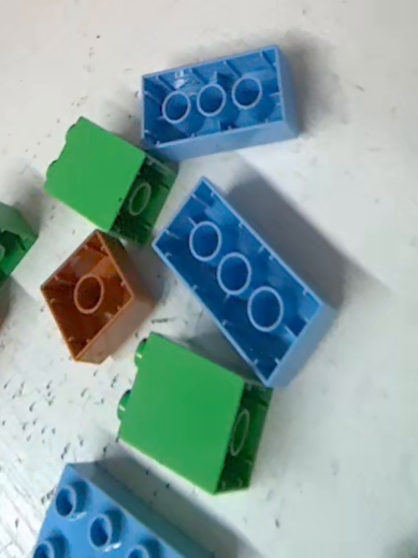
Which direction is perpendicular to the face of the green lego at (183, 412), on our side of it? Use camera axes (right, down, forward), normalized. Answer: (-0.39, -0.14, -0.91)
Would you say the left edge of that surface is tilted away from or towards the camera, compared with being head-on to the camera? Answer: away
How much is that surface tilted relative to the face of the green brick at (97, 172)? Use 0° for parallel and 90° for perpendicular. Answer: 0 degrees
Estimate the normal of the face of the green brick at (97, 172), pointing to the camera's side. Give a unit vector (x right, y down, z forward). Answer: (-0.38, -0.14, -0.91)
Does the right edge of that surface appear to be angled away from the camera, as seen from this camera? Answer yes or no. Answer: no
